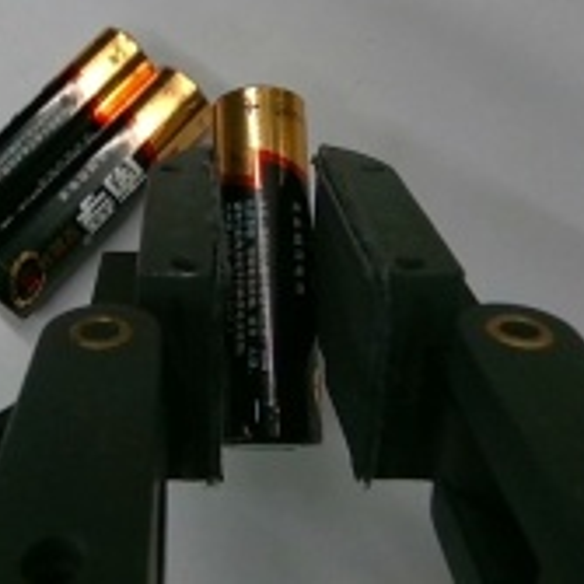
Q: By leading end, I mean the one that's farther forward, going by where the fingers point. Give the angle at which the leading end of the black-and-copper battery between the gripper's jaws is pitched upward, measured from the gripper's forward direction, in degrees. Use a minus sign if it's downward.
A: 53
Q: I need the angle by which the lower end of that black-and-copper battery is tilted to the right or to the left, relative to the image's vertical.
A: To the right by 3°.
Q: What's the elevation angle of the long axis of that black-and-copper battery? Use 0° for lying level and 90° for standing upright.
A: 7°.
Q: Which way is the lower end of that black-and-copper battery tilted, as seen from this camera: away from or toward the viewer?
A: Toward the viewer.
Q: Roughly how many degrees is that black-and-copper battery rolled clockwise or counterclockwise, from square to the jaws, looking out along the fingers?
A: Counterclockwise by 2°.
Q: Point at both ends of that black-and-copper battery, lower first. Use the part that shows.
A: column 278, row 443 and column 259, row 88
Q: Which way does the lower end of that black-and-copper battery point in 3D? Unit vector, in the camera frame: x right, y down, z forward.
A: (0.05, 0.99, -0.16)
